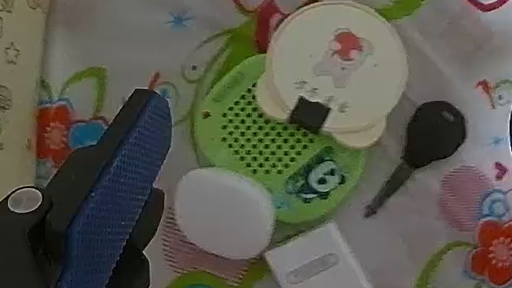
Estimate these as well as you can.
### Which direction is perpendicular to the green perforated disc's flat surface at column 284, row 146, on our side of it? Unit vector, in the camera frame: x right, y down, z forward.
[-0.21, -0.03, -0.98]

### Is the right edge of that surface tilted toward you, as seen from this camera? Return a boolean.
true

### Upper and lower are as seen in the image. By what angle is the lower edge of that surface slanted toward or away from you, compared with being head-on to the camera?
toward by 1 degree

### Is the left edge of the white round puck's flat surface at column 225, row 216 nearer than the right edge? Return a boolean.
false

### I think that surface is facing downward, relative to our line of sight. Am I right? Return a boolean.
true

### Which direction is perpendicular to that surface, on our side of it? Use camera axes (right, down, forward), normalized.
[-0.37, 0.10, -0.92]

